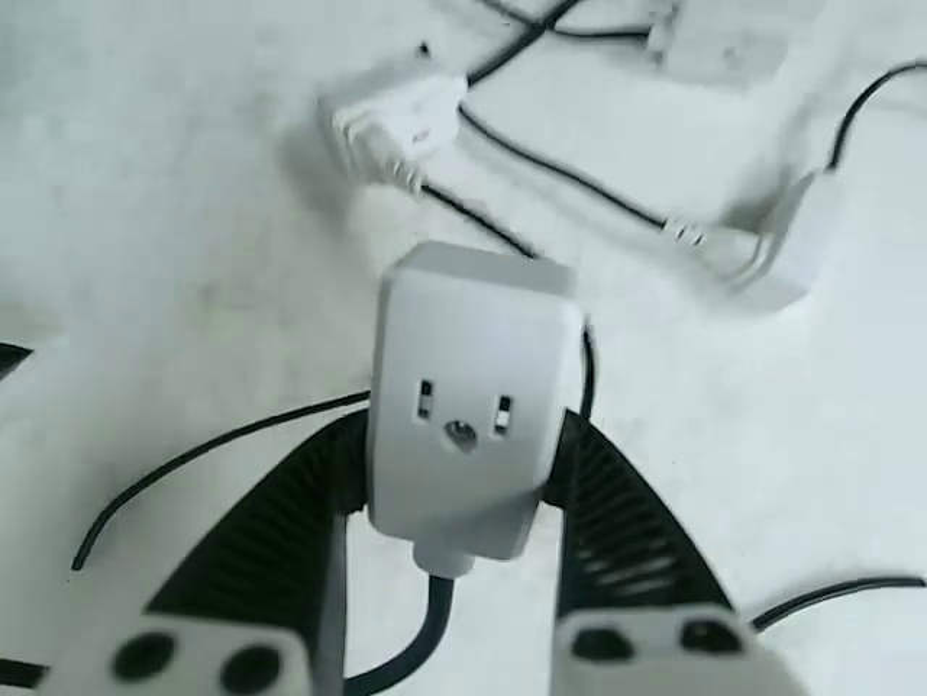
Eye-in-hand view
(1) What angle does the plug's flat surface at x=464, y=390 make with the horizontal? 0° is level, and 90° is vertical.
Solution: 38 deg
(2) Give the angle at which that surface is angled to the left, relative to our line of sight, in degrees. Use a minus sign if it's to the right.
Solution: 8
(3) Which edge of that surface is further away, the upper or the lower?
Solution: lower
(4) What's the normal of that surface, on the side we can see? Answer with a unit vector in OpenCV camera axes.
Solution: (-0.12, 0.36, -0.93)
